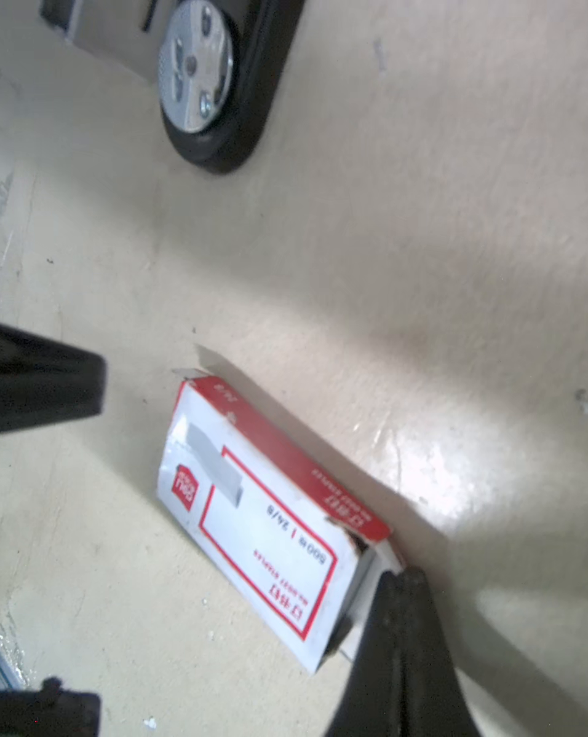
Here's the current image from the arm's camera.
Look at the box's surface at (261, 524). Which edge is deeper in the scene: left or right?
Left
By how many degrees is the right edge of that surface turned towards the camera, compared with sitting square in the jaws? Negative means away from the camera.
29
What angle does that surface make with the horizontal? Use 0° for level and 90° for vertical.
3°
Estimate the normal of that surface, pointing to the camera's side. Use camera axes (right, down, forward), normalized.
x=-0.68, y=0.05, z=-0.73
